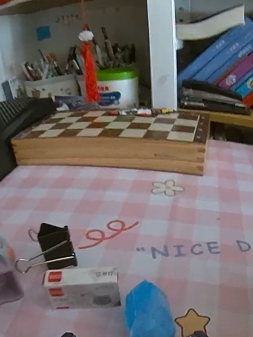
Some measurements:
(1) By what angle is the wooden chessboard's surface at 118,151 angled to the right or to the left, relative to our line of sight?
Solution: 18° left.
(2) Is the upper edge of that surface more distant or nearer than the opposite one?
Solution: Nearer.
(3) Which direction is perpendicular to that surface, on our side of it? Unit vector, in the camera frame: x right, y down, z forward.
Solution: (-0.28, 0.35, -0.90)
